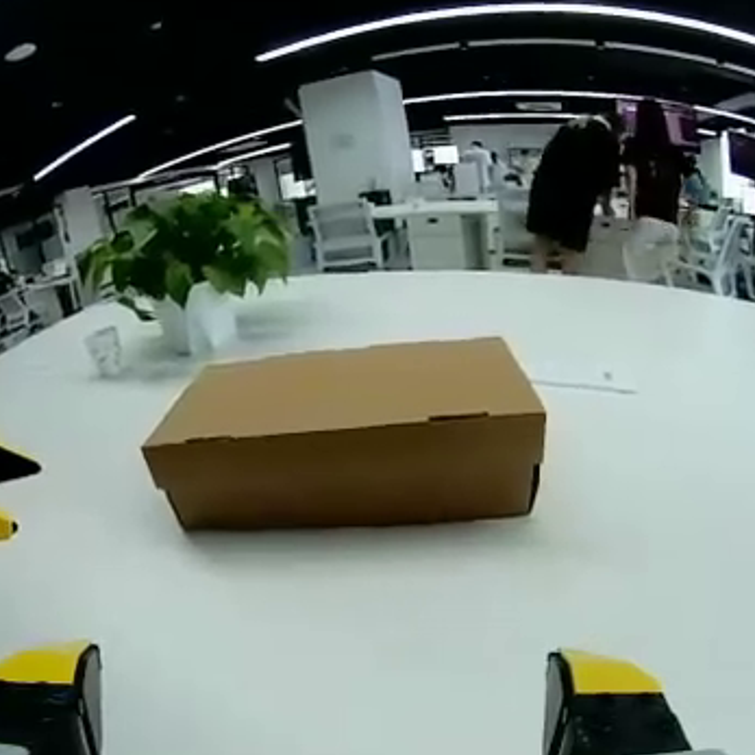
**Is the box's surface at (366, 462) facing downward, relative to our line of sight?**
Yes.

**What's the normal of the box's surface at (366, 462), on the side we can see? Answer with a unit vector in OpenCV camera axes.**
x=-0.03, y=0.44, z=-0.90

